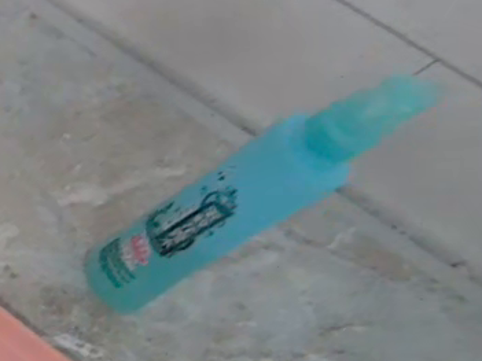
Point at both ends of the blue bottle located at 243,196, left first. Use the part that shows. 95,294 and 422,78
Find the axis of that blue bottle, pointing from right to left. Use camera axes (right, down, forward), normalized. [-0.60, 0.49, 0.63]
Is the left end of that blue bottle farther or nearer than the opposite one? Farther.
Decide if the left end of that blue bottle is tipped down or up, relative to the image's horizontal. Down.
